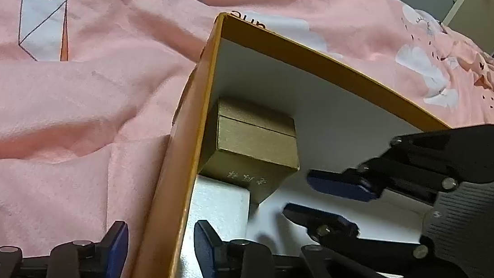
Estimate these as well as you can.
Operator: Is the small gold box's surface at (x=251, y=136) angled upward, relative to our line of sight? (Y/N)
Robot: Y
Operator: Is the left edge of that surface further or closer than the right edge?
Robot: Closer
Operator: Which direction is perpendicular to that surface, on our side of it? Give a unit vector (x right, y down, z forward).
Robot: x=0.42, y=-0.53, z=-0.73
